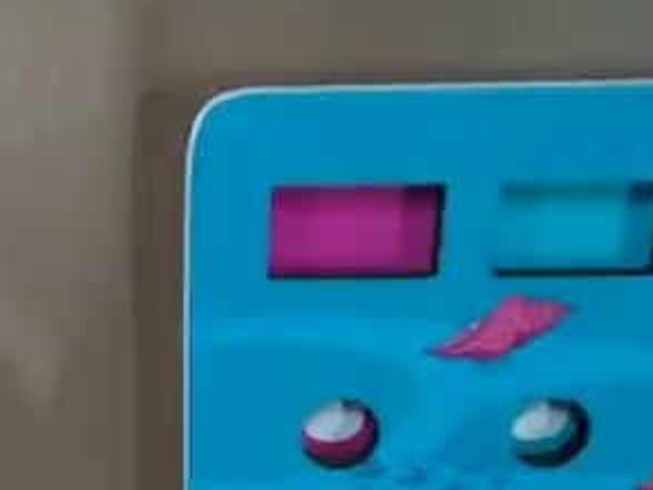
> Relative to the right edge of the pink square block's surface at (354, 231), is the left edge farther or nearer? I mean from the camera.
Nearer
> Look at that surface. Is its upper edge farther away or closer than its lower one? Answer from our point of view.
Closer
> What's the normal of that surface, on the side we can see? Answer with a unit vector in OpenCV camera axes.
[0.20, 0.26, -0.95]
